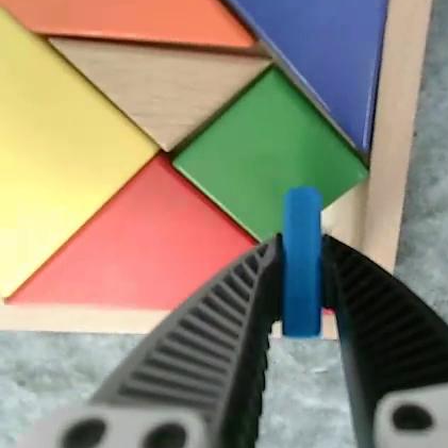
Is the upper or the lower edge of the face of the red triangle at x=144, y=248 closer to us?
Upper

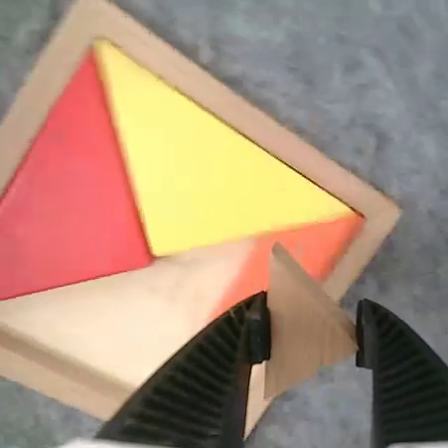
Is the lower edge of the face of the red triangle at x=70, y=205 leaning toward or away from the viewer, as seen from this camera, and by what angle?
7° away

